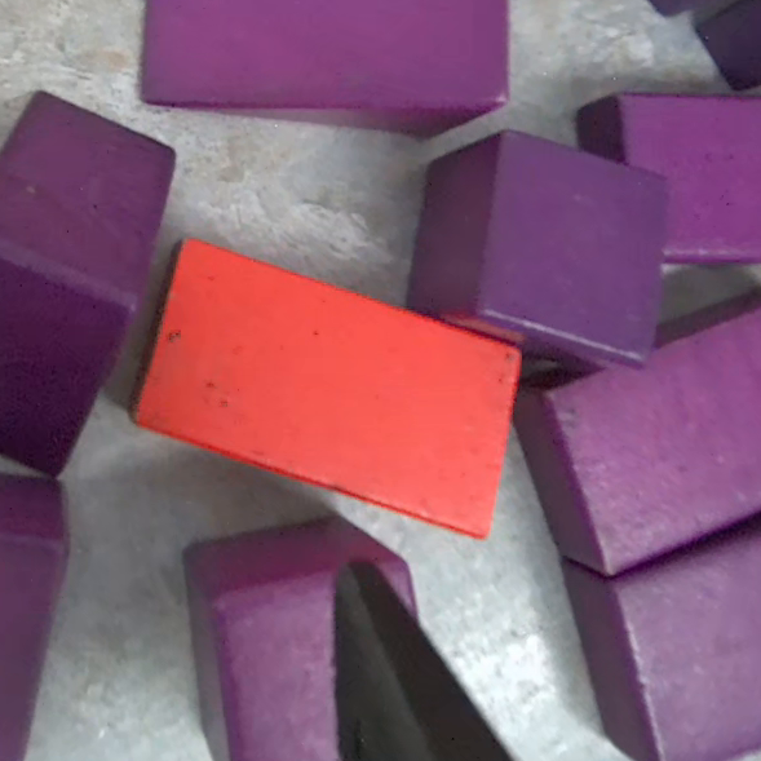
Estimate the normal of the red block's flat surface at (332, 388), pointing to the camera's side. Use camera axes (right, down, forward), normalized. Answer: x=0.34, y=0.09, z=-0.94
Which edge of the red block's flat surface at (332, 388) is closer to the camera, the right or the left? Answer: Left
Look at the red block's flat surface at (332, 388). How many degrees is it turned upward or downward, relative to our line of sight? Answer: Down by 6°
